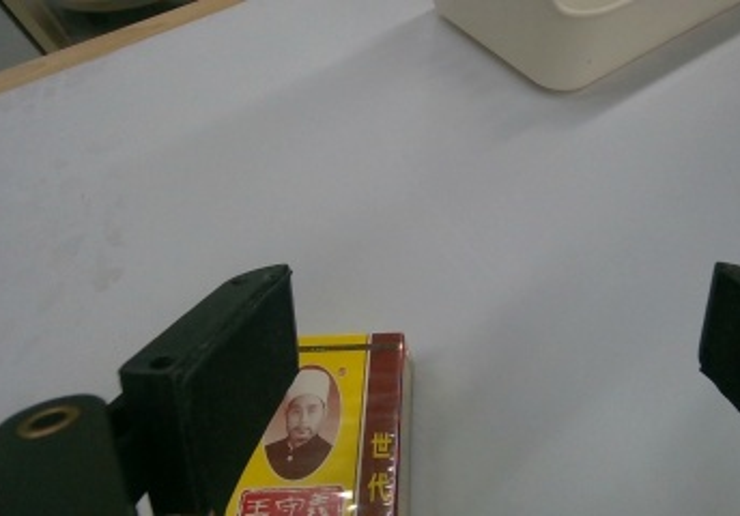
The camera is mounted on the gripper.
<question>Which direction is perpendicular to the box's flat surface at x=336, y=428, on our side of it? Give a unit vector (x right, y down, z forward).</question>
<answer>(-0.18, -0.56, -0.81)</answer>
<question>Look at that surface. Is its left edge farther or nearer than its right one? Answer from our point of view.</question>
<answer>farther</answer>
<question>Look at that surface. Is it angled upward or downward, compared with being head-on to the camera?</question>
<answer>up</answer>
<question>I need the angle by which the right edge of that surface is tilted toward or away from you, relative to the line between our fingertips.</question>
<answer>toward by 2 degrees</answer>
